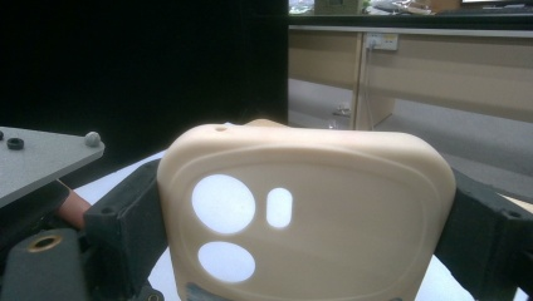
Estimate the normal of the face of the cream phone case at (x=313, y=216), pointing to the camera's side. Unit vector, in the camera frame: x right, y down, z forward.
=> (-0.08, 0.29, -0.95)
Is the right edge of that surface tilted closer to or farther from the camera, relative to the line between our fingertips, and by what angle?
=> Closer to the camera by 5 deg
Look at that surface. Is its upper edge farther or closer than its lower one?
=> Closer
